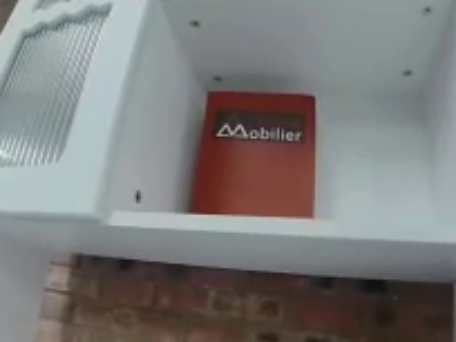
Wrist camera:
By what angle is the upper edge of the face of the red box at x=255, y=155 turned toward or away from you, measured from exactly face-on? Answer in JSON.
{"direction": "away", "degrees": 27}
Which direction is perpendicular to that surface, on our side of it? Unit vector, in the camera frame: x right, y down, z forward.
(-0.07, -0.41, -0.91)
